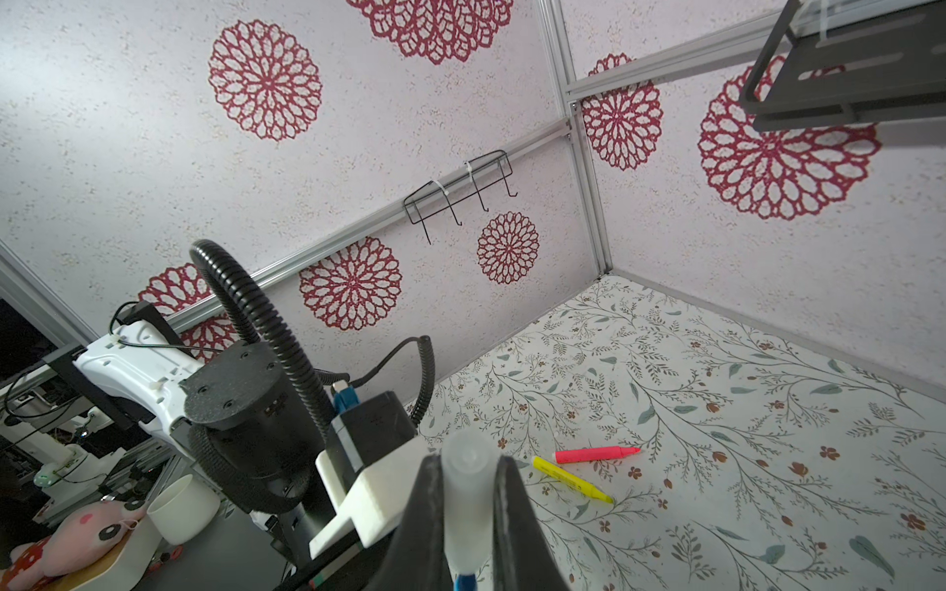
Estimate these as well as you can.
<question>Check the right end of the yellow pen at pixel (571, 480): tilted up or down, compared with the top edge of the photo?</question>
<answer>Down.</answer>
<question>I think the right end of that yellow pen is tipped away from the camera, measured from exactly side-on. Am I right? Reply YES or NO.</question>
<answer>NO</answer>
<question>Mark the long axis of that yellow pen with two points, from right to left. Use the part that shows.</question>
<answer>(613, 503) and (532, 460)</answer>
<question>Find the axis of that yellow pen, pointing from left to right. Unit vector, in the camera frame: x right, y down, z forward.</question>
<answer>(0.73, 0.11, -0.68)</answer>
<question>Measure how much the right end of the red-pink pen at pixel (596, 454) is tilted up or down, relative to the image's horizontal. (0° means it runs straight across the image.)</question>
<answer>5 deg up.</answer>
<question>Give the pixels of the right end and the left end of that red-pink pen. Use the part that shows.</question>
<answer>(640, 450) and (555, 457)</answer>
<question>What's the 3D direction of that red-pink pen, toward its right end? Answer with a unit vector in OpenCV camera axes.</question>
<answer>(0.93, -0.22, -0.31)</answer>
